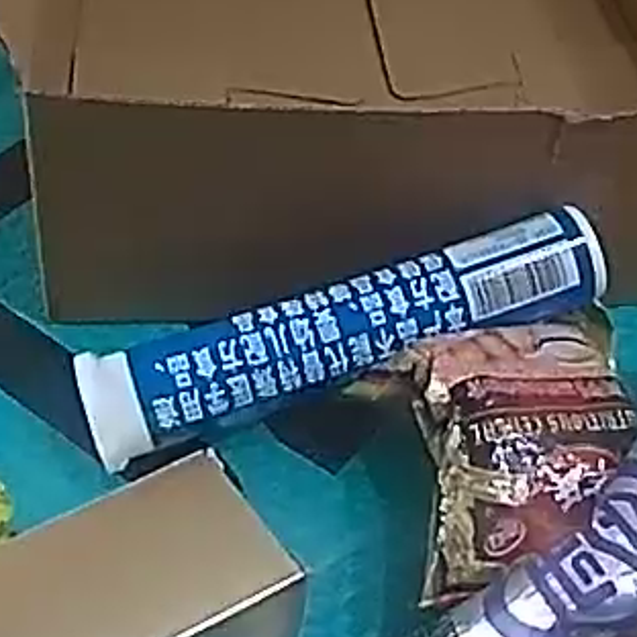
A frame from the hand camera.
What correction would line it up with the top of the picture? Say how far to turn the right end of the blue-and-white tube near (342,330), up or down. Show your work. Ends: right (595,234); left (87,420)
Result: turn it down by 20 degrees
